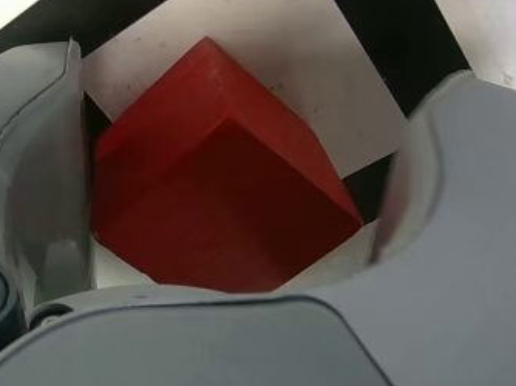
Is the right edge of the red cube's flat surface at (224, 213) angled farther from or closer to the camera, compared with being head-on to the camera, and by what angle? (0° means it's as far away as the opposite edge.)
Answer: 8° farther from the camera
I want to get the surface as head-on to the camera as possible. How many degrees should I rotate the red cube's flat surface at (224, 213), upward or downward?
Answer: turn it 35° upward
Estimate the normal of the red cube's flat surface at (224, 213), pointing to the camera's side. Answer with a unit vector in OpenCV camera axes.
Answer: (0.16, 0.55, -0.82)
